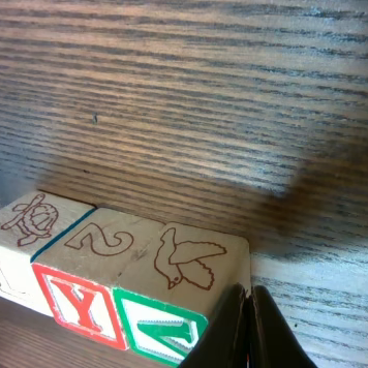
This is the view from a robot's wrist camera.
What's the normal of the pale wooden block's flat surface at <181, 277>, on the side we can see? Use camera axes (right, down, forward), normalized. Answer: [-0.13, -0.84, -0.53]
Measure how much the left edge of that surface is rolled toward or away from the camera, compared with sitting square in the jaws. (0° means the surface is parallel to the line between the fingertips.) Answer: Away by 2 degrees
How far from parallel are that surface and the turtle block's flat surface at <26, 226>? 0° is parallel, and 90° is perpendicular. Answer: 3 degrees
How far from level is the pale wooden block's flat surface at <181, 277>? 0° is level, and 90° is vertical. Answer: 88 degrees
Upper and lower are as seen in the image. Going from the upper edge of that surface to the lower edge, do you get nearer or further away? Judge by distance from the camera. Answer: Nearer
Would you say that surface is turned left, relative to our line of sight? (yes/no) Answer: Yes
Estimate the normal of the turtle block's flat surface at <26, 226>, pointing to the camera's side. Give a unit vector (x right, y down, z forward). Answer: [-0.07, -0.84, -0.54]
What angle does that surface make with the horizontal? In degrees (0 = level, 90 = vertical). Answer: 89 degrees
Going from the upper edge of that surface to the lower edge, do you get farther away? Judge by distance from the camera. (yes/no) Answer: No
